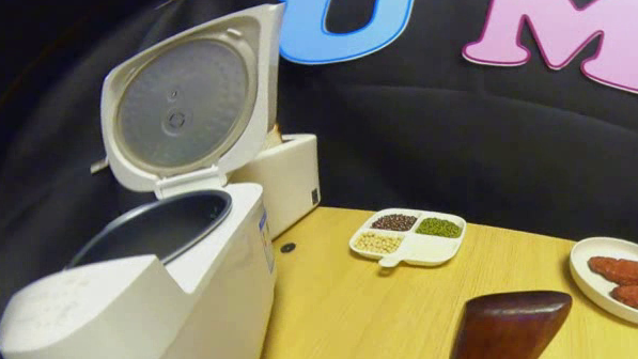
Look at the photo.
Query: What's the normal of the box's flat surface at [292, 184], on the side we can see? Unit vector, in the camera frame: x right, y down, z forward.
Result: [0.85, 0.05, -0.52]
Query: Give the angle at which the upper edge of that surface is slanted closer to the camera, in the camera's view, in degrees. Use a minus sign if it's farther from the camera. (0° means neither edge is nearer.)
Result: 4
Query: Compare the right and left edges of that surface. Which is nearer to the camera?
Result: Left.
